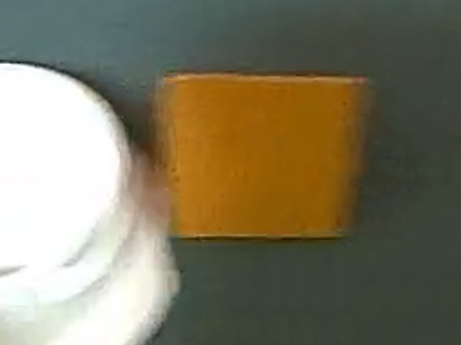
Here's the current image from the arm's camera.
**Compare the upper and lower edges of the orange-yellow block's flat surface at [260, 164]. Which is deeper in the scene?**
the lower edge

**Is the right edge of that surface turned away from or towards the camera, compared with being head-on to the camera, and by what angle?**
0 degrees

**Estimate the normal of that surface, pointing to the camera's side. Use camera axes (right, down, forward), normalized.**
[-0.02, 0.77, -0.63]

